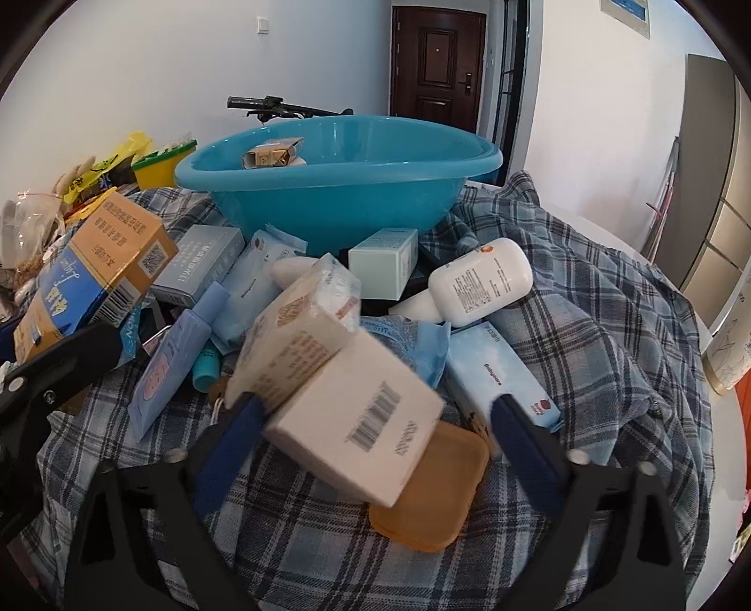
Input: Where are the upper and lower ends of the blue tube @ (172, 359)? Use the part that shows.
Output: (223, 287) and (129, 436)
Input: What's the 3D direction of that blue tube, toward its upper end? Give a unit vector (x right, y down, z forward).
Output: (0.57, -0.77, 0.27)
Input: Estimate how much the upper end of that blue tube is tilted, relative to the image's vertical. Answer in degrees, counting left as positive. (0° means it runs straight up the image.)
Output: -32
